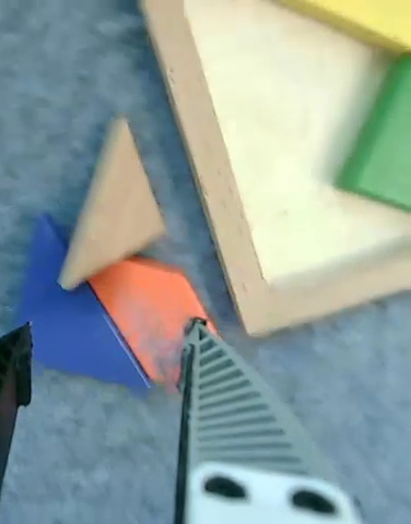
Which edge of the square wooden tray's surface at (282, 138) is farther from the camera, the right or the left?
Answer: Right.
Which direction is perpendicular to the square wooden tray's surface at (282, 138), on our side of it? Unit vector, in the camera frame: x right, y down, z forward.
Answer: [0.20, 0.29, -0.94]
